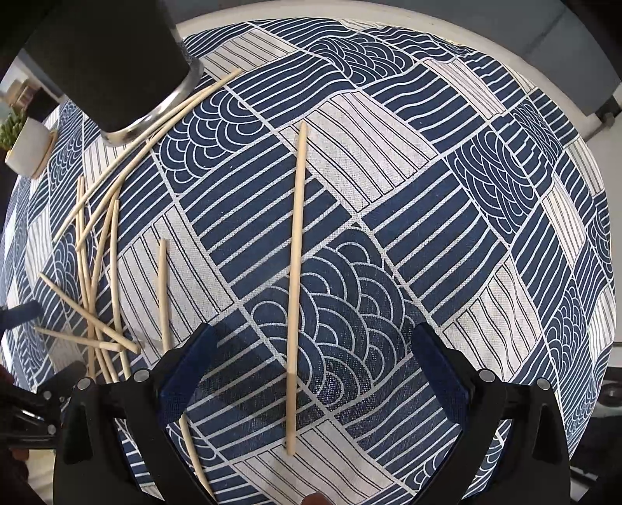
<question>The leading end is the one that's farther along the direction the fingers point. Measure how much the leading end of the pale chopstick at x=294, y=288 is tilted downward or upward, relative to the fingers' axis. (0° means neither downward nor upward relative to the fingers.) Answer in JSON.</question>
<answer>{"direction": "up", "degrees": 66}</answer>
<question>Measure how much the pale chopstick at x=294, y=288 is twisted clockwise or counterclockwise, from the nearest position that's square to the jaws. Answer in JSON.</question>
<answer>{"direction": "CW", "degrees": 2}</answer>
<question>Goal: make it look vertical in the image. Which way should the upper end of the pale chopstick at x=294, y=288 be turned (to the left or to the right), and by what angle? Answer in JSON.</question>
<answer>{"turn": "left", "degrees": 2}</answer>
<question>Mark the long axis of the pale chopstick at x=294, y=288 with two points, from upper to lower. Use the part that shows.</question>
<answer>x=303, y=121 and x=290, y=455</answer>
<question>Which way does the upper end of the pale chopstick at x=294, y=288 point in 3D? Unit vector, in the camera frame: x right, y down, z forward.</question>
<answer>(0.03, -0.98, 0.19)</answer>
